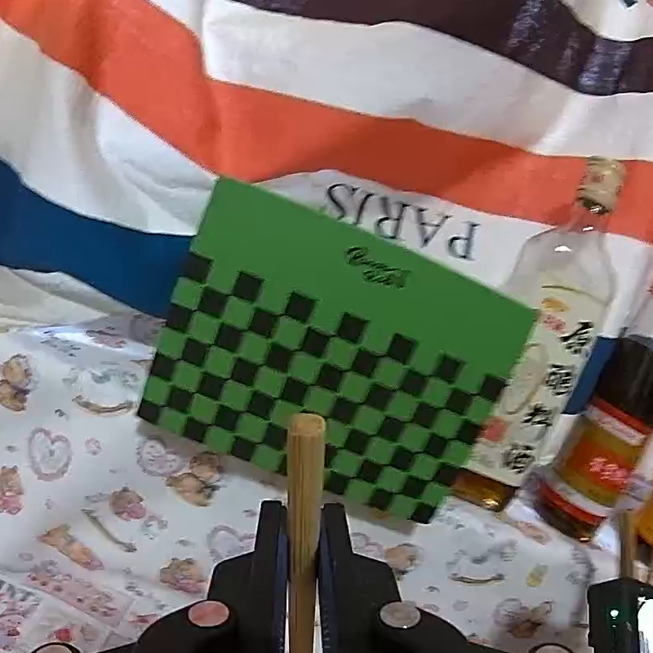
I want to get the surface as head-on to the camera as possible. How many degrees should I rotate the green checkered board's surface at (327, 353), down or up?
Turn it 14 degrees up.
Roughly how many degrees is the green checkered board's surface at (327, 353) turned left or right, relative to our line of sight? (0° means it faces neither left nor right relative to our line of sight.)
2 degrees right.
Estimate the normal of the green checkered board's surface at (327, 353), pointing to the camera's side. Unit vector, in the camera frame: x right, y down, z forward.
[0.03, 0.19, -0.98]
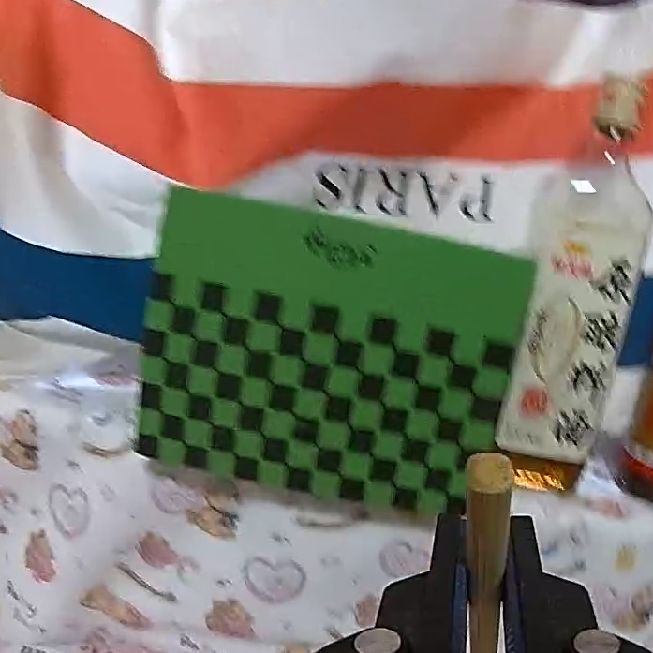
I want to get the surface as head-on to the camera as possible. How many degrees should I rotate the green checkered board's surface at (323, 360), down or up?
Turn it 14 degrees up.
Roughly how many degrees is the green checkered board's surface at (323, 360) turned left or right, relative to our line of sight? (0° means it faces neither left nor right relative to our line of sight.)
6 degrees left.
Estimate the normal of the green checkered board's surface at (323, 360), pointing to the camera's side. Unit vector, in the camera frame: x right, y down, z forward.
[-0.10, 0.18, -0.98]
